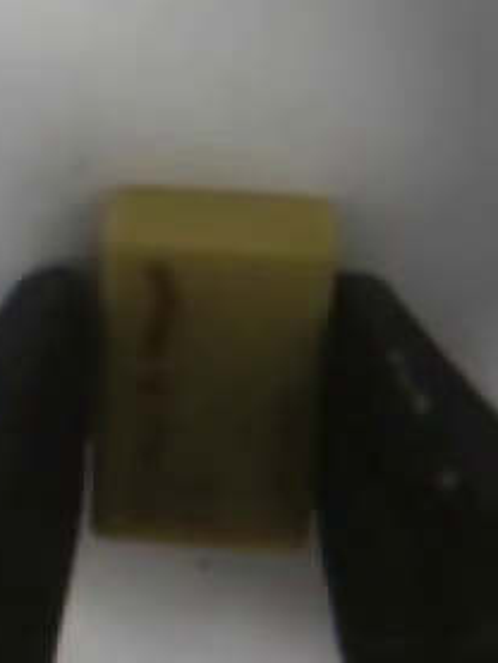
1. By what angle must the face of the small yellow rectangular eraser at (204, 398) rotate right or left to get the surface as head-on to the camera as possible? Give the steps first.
Normal (right, down, forward): (0.00, 0.44, -0.90)
Result: Turn it 2 degrees right.
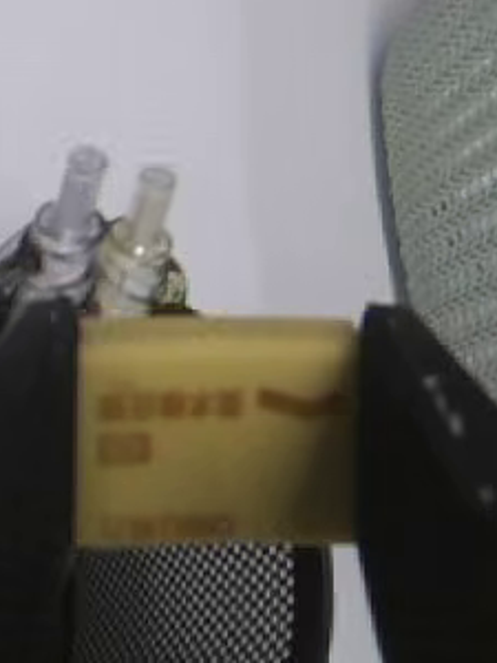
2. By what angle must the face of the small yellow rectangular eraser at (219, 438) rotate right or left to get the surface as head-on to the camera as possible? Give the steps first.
Normal (right, down, forward): (0.08, 0.17, -0.98)
Result: Turn it 3 degrees left.
